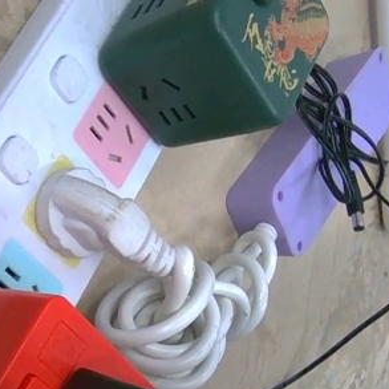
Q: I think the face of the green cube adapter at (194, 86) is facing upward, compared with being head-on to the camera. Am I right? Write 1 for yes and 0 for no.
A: 0
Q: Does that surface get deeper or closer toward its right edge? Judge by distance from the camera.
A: closer
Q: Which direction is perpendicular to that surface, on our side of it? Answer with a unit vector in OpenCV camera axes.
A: (-0.38, 0.71, -0.59)
